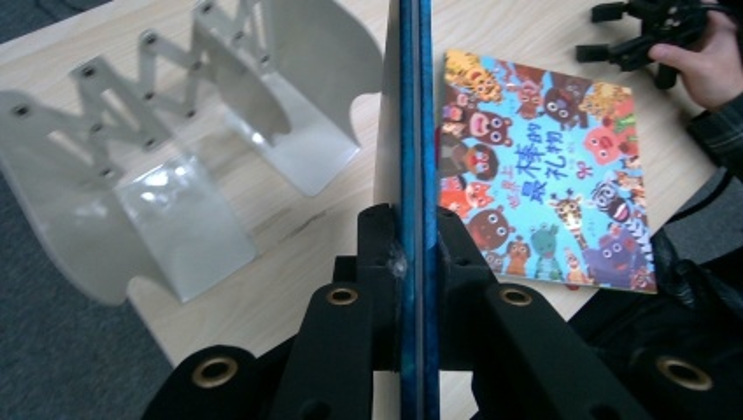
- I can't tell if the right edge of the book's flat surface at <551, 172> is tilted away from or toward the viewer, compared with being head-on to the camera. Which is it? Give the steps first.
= Normal (right, down, forward): [0.17, -0.27, -0.95]
Result: away
